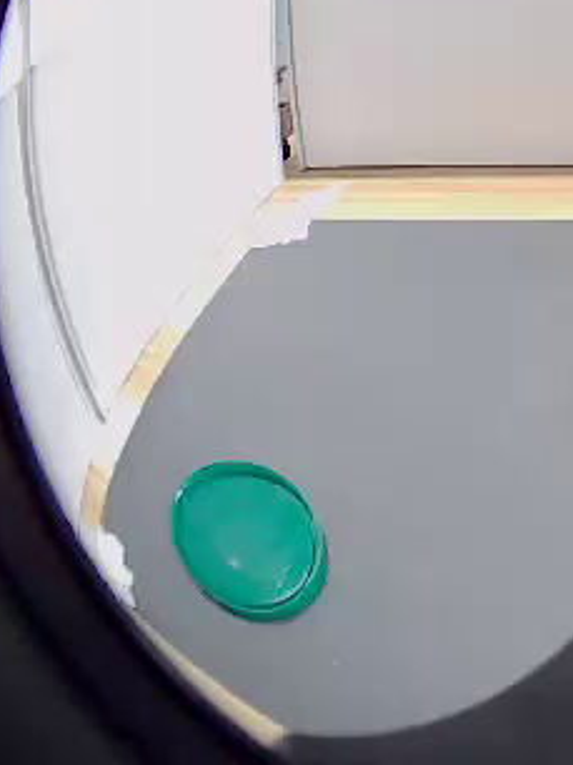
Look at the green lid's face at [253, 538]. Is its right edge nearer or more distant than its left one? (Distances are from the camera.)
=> Nearer
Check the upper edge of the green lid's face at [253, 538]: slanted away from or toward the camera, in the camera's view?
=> Away from the camera
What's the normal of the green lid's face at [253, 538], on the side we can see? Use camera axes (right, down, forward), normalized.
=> x=-0.29, y=-0.78, z=-0.56
